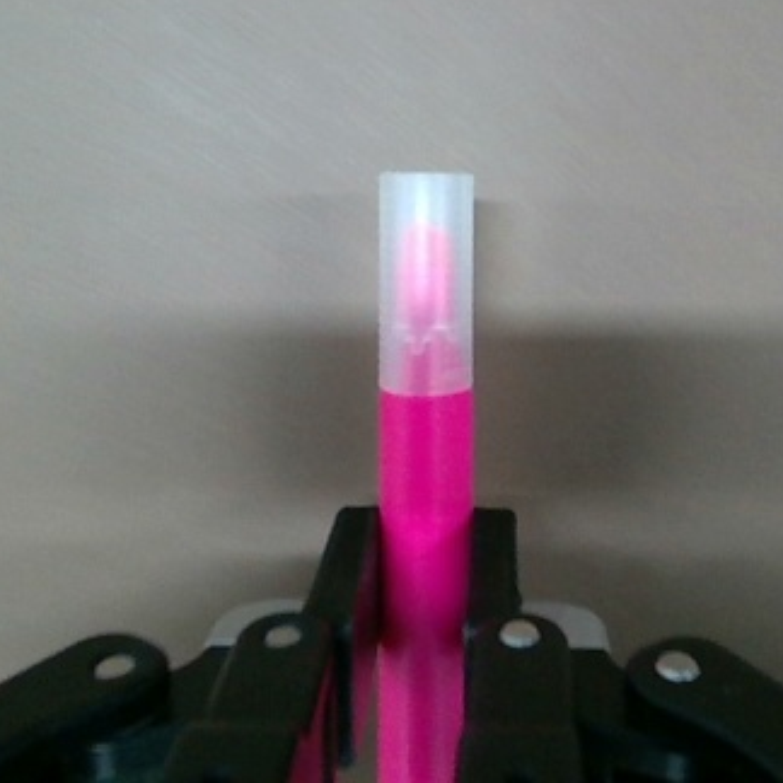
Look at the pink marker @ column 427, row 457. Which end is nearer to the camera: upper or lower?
upper
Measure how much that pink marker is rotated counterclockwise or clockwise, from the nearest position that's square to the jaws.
CW by 1 deg
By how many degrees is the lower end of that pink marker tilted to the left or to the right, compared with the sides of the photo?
0 deg
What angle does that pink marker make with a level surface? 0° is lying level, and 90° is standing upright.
2 deg
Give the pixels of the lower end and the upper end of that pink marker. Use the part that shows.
column 428, row 782 and column 426, row 175
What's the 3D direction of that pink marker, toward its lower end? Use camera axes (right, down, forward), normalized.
x=0.01, y=0.99, z=0.14
